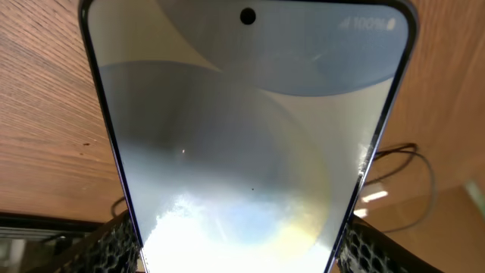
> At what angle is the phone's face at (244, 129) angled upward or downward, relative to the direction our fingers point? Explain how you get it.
Normal (right, down, forward): x=-0.02, y=0.46, z=-0.89
Fingers: x=0.01, y=-0.44, z=0.90
Result: 1° down
